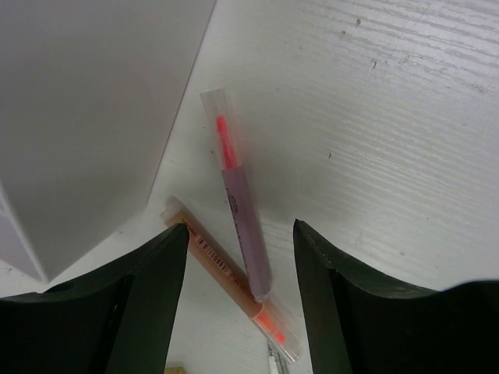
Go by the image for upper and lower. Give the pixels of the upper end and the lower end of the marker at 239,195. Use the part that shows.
213,90 and 265,300
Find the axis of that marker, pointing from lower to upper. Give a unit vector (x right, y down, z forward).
x=-0.22, y=-0.94, z=-0.25
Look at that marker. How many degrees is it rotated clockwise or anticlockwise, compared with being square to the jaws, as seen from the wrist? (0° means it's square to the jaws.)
15° anticlockwise
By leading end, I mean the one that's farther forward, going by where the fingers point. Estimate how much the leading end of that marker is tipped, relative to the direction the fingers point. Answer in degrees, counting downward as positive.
-55
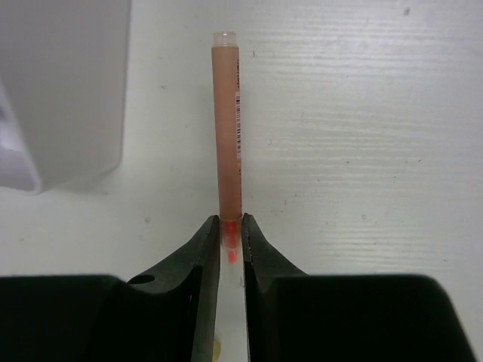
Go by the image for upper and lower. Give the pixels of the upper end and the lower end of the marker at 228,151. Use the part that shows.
226,32 and 231,263
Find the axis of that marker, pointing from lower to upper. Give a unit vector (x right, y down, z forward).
x=-0.01, y=-0.96, z=-0.30
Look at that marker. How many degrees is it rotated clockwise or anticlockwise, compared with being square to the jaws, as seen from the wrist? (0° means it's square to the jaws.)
0°
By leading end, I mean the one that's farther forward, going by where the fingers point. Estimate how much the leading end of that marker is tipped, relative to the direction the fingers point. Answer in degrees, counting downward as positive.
-58
